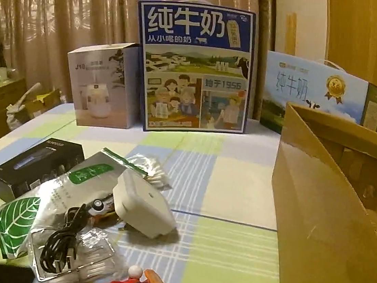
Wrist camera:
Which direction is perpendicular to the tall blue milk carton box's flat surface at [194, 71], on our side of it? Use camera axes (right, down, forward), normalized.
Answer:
(0.17, 0.38, -0.91)
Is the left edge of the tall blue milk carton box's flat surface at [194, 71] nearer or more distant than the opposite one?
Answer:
Nearer.
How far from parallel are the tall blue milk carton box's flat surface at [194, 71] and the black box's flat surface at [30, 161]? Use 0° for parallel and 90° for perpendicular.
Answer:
89 deg.
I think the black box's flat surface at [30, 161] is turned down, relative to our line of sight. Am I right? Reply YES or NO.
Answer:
NO
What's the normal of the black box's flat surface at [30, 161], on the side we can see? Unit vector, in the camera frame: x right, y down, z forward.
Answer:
(0.07, -0.92, -0.39)
